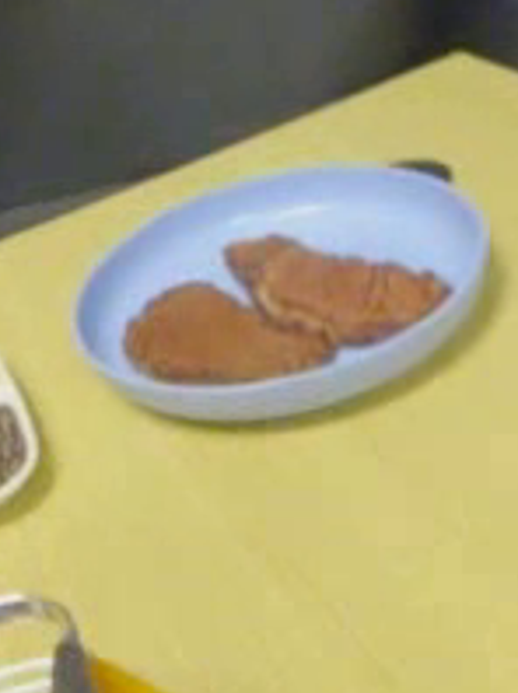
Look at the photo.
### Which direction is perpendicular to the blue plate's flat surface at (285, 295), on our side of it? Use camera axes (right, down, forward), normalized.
[-0.26, -0.76, -0.60]

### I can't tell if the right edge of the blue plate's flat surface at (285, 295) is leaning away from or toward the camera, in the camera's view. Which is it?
toward

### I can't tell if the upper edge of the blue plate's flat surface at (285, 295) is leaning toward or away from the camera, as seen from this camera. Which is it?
away

